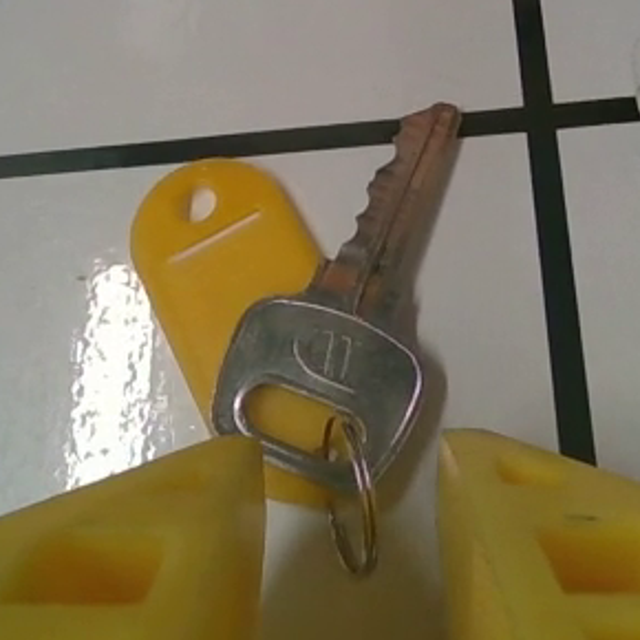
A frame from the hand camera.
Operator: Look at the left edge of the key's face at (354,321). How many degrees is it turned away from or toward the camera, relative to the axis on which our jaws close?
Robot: Away from the camera by 6 deg.
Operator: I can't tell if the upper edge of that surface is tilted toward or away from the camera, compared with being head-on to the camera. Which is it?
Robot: Away from the camera.
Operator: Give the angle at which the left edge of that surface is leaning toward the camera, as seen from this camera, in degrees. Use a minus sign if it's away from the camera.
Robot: -7
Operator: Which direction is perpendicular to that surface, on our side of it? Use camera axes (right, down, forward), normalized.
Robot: [-0.15, -0.30, -0.94]
